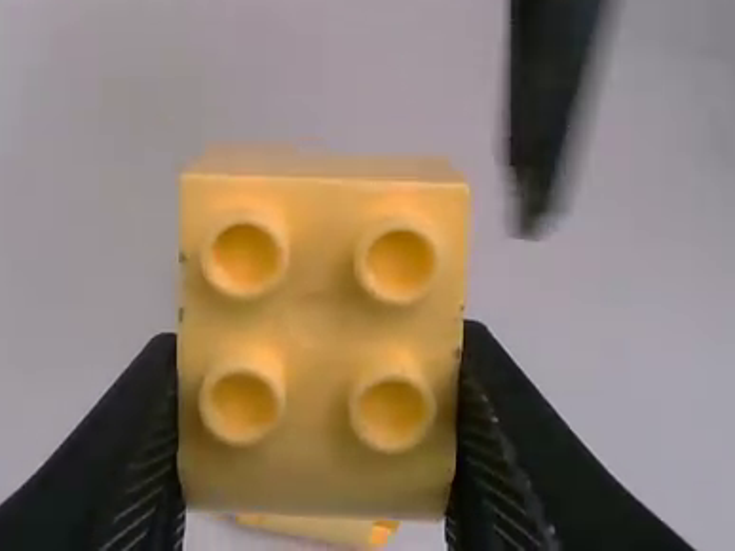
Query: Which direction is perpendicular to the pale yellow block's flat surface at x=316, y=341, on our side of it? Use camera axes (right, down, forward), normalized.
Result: x=0.06, y=0.27, z=-0.96
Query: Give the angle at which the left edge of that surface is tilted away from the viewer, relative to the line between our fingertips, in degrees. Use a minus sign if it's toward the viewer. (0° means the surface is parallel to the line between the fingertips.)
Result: 1
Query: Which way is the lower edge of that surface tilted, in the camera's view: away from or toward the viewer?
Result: away from the viewer
